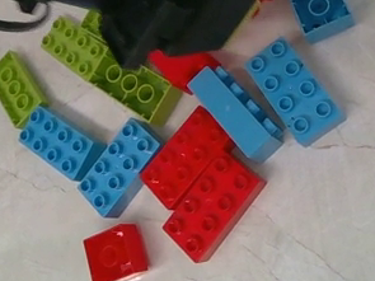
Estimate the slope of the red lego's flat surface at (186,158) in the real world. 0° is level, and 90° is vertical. 1 degree
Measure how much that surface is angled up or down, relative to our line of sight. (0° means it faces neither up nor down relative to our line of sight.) 6 degrees up
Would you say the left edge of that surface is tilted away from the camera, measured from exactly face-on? yes
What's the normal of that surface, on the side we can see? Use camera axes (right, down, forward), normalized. [-0.40, -0.12, -0.91]
